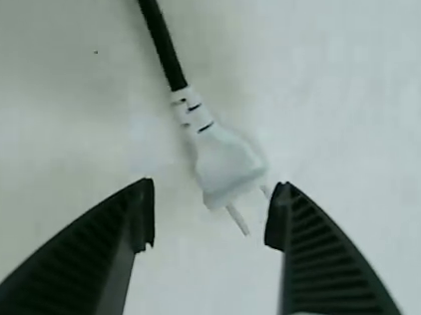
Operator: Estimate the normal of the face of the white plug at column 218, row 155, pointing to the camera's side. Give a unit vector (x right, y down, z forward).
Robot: (0.08, 0.44, -0.89)
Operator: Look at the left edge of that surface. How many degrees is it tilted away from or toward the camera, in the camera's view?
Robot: 6 deg toward
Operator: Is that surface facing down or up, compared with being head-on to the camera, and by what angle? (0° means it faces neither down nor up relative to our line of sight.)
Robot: 26 deg down
